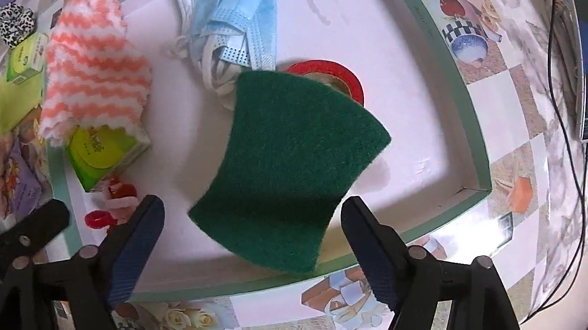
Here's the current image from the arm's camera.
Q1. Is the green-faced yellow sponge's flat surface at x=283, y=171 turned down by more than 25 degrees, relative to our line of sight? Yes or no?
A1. no

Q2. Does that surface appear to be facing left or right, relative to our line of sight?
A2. left

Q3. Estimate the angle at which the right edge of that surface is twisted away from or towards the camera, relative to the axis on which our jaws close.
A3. 17 degrees towards

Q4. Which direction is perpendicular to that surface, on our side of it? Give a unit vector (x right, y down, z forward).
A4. (-0.13, 0.21, -0.97)

